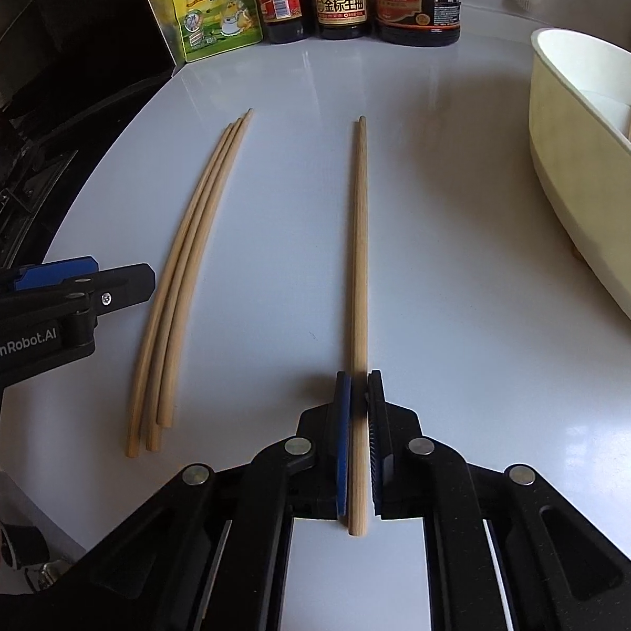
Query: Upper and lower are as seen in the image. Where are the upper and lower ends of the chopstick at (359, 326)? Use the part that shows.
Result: (360, 116) and (357, 536)
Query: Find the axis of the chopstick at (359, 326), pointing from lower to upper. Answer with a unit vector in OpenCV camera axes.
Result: [0.06, -0.92, 0.39]
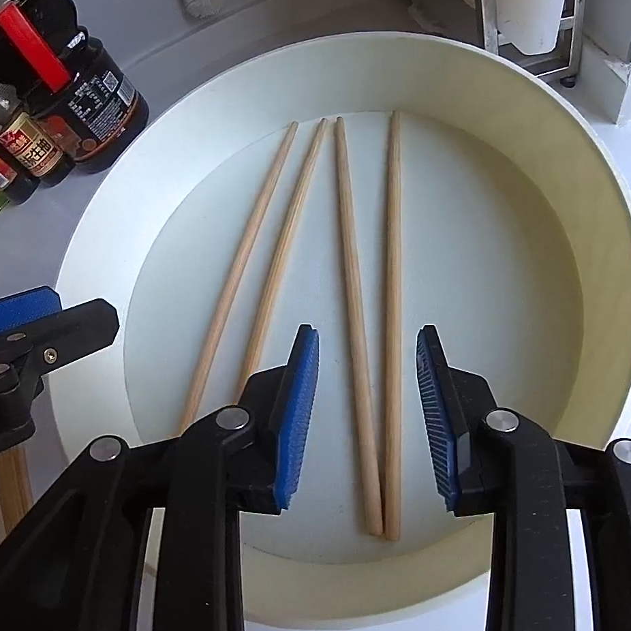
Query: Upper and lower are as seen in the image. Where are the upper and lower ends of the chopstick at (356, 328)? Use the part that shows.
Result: (339, 117) and (376, 537)
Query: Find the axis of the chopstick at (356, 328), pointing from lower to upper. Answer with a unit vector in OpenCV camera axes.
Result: [-0.04, -0.93, 0.38]
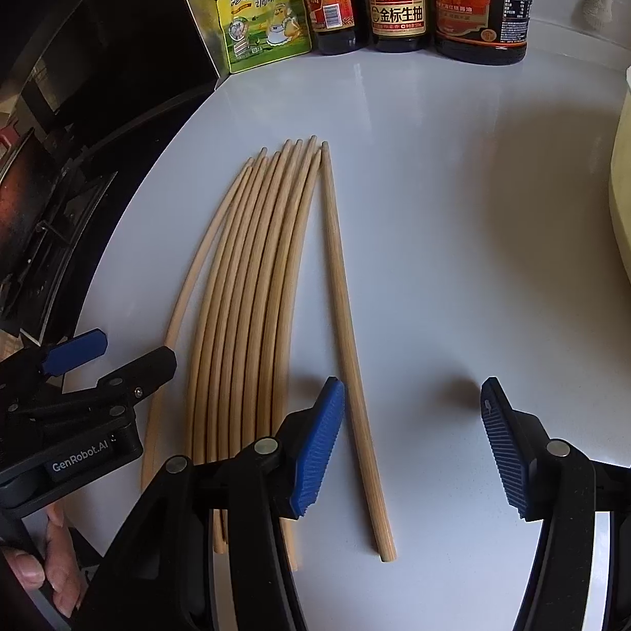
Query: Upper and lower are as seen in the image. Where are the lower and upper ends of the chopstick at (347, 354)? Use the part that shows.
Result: (391, 561) and (326, 142)
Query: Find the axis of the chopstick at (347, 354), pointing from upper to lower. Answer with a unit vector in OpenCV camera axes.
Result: [0.09, 0.91, -0.41]
